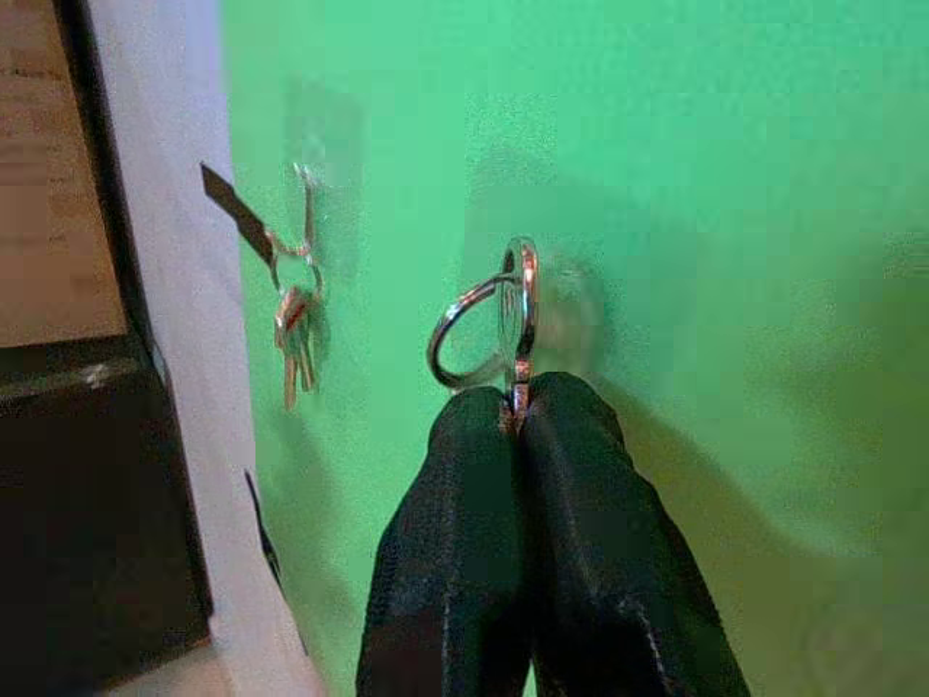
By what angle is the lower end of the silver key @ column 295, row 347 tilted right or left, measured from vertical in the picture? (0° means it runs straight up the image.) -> 4° right
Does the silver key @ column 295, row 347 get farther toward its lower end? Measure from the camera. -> Yes
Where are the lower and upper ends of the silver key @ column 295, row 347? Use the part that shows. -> column 299, row 408 and column 291, row 286
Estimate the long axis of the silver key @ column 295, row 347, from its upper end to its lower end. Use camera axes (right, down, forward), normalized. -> x=-0.15, y=0.70, z=0.70
